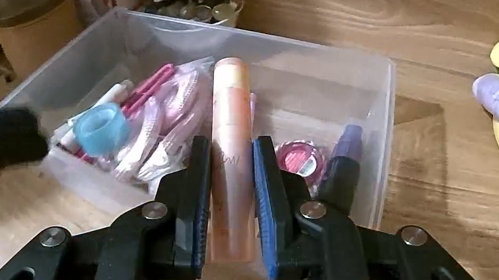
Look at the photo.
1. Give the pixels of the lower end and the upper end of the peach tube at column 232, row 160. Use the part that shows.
column 235, row 263 and column 229, row 57
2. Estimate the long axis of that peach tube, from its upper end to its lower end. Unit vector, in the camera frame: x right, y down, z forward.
[0.05, 0.92, -0.39]
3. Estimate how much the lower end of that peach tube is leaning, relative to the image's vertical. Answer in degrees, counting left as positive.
-2
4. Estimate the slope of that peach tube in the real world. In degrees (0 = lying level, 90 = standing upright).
16°
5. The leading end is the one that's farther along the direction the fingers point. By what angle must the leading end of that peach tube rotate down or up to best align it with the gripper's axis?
turn it 39° down
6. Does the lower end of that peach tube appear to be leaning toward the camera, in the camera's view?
yes
